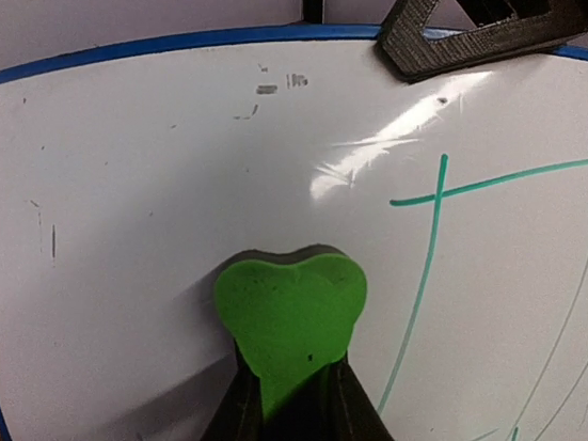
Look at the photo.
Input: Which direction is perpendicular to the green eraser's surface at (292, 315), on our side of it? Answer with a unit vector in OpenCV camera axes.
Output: x=0.10, y=-0.07, z=-0.99
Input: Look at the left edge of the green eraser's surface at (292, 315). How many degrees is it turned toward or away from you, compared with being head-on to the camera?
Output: Toward me by 5 degrees
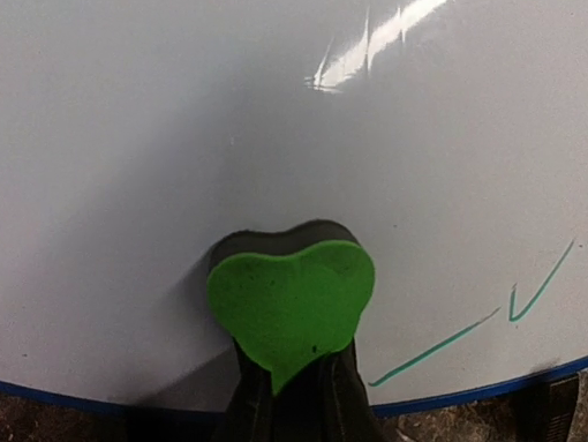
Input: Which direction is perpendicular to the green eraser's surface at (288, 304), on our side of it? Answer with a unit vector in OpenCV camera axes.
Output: x=0.08, y=0.16, z=-0.98
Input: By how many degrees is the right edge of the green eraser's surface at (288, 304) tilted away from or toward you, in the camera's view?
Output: Away from me by 4 degrees
